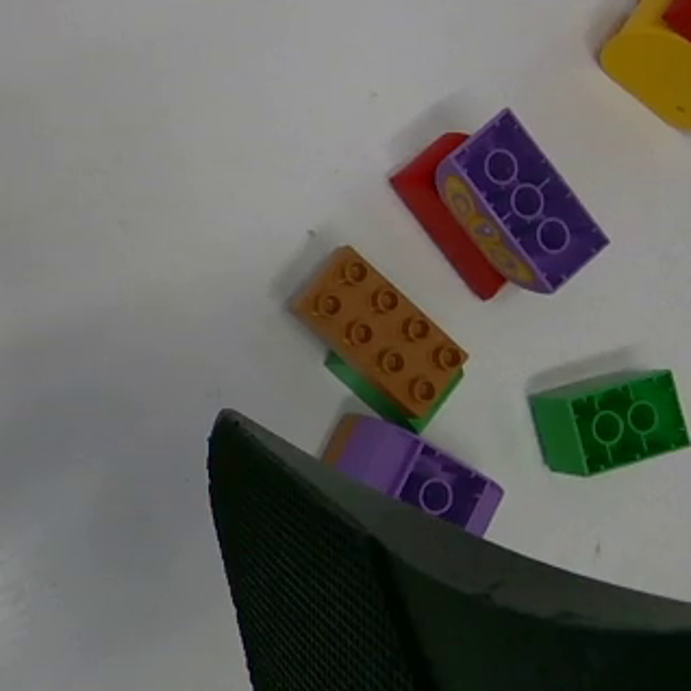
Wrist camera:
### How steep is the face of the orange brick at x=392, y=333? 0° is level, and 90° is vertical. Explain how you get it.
Normal (right, down, forward): [0.48, -0.02, -0.88]
Up: [0.48, -0.01, -0.88]
Result: 0 deg

